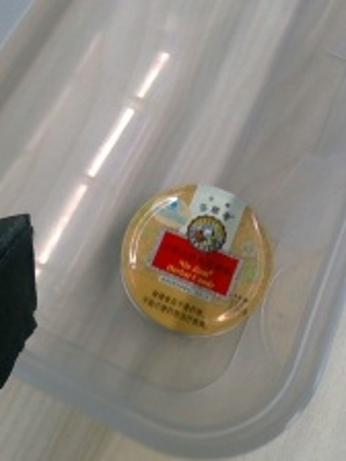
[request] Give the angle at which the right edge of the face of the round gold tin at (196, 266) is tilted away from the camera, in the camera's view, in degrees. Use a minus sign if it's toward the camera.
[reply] 6
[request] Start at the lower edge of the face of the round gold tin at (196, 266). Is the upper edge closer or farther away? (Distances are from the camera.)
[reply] farther away
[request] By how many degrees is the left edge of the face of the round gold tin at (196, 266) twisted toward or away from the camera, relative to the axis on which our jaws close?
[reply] toward by 1 deg
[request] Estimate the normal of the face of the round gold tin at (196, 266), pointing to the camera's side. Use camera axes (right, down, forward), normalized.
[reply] [0.05, -0.26, -0.96]
